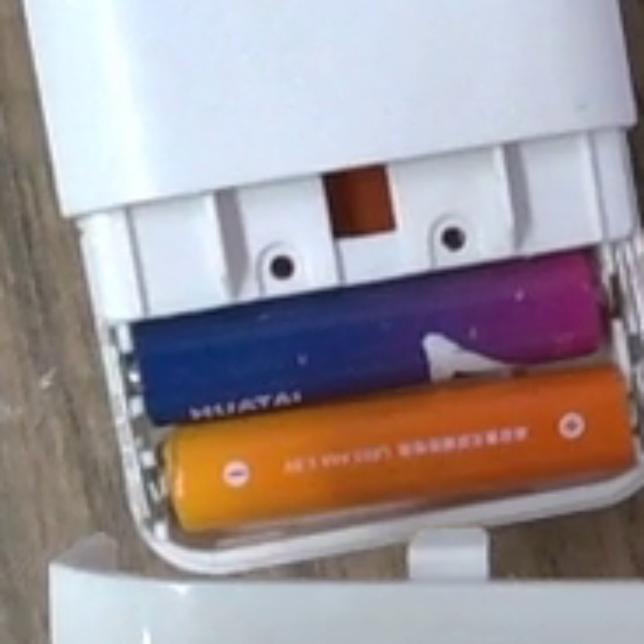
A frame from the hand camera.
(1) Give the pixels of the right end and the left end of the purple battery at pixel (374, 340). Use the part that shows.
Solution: (604, 296) and (140, 385)
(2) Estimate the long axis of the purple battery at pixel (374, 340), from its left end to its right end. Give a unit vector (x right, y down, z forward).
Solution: [0.98, -0.19, -0.02]
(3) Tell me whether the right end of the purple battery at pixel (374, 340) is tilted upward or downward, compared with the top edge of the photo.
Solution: upward
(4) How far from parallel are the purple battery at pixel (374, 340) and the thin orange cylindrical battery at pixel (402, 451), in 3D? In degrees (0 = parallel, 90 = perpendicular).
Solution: 3 degrees
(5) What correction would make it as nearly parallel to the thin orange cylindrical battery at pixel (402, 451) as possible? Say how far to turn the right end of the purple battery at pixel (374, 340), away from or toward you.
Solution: turn it toward me by 3 degrees
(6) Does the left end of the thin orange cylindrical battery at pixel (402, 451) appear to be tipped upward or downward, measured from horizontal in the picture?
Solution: downward
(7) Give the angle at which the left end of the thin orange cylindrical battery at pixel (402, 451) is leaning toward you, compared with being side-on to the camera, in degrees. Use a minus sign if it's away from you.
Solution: -1
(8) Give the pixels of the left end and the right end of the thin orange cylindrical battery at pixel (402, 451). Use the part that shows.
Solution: (168, 486) and (632, 415)
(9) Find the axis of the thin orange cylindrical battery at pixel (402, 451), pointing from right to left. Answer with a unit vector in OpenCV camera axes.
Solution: [-0.99, 0.15, 0.07]
